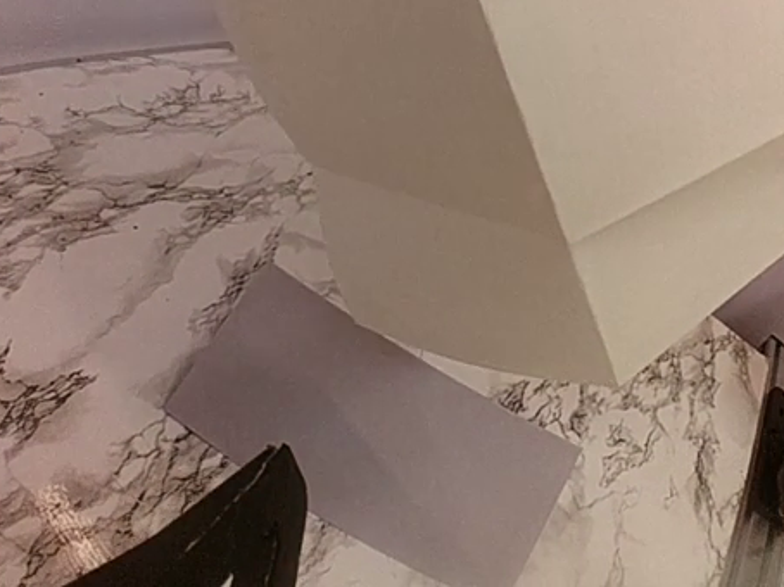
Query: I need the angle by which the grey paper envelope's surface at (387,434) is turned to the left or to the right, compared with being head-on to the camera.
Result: To the right by 2°
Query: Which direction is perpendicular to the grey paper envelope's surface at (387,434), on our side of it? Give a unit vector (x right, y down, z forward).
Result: [0.05, -0.25, -0.97]
